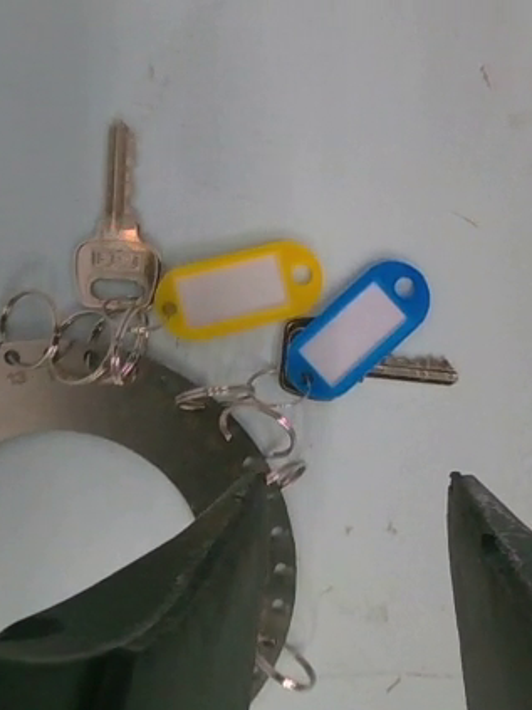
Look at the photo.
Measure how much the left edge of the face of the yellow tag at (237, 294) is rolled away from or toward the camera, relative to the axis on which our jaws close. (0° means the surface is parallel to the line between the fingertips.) 4 degrees toward.
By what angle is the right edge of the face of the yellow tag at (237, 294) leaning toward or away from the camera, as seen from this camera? 6 degrees toward.
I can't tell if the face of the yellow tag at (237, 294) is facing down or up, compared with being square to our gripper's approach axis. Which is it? Up.
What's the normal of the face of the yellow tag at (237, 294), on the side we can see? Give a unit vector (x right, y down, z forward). x=-0.07, y=0.09, z=-0.99
